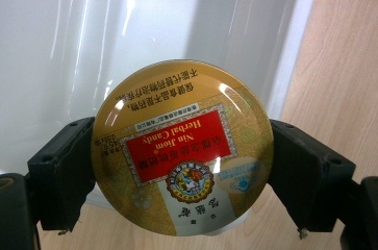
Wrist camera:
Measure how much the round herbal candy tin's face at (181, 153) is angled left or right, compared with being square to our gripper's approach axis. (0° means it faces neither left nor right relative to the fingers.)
left by 2 deg
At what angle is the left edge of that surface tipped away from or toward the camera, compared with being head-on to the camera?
toward by 4 deg
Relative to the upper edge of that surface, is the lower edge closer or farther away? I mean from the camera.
farther away
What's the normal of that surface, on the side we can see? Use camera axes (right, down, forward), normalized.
x=0.09, y=0.20, z=-0.97
